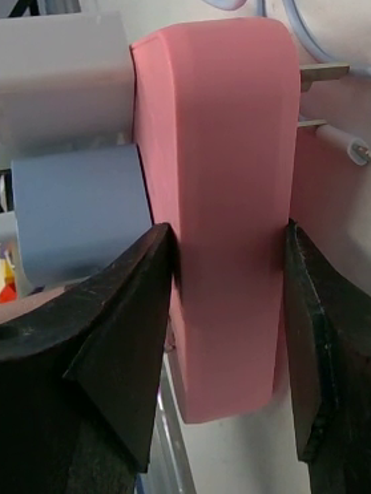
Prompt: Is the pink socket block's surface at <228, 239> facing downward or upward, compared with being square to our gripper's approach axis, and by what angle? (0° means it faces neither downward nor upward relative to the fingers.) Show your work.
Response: Normal (right, down, forward): [0.19, 0.58, -0.79]
Fingers: [0.08, -0.85, 0.52]
Result: up by 21 degrees

